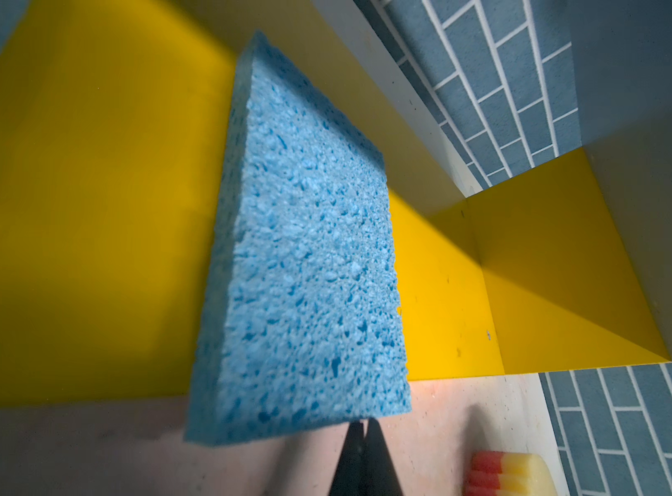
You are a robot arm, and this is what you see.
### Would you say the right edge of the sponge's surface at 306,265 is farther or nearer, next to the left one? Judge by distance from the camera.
farther

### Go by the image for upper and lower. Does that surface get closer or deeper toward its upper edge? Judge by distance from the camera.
deeper

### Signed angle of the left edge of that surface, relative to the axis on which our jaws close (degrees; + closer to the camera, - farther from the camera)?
47

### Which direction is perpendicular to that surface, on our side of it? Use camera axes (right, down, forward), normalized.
[0.69, -0.35, -0.64]

